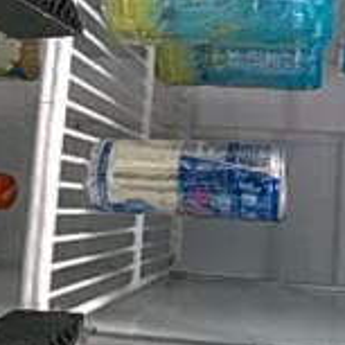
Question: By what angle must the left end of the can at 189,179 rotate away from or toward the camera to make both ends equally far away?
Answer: Turn it 12 deg toward the camera

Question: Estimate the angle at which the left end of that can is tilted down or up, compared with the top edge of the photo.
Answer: 2 deg up

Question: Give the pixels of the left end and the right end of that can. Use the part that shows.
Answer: 87,175 and 286,183

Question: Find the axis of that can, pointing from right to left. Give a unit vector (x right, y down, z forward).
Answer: [-0.97, -0.04, 0.23]

